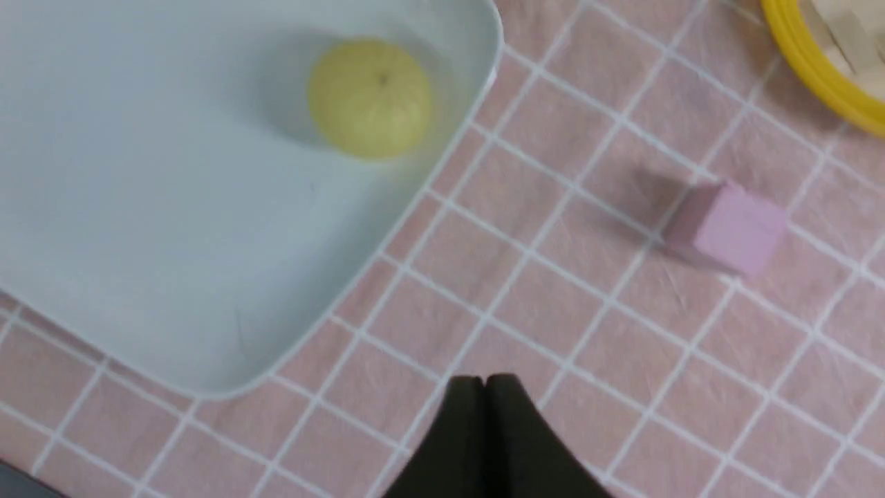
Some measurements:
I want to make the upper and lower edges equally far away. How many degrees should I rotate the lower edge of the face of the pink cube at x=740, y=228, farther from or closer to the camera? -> 0 degrees.
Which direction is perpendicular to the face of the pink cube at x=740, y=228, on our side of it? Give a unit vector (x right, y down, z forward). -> (0.02, 0.03, -1.00)
